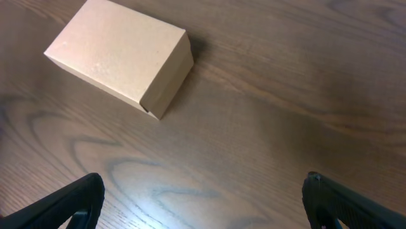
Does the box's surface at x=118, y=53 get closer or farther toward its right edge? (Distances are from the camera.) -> Closer
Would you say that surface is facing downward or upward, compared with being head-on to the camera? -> Up
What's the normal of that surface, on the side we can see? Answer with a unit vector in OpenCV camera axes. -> x=-0.09, y=-0.30, z=-0.95
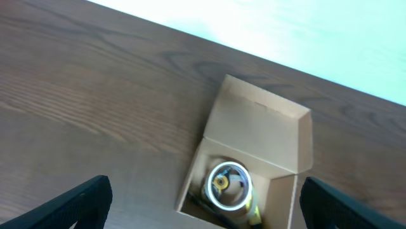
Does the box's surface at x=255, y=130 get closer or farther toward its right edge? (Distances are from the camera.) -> Farther
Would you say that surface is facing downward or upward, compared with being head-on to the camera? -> Up
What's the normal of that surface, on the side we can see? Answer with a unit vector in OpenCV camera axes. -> x=0.22, y=-0.52, z=-0.83
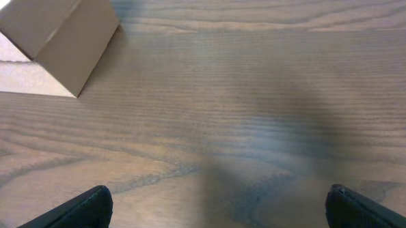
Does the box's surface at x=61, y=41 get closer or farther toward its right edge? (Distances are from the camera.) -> Farther
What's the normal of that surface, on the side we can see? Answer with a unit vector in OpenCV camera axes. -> x=0.97, y=0.12, z=-0.21
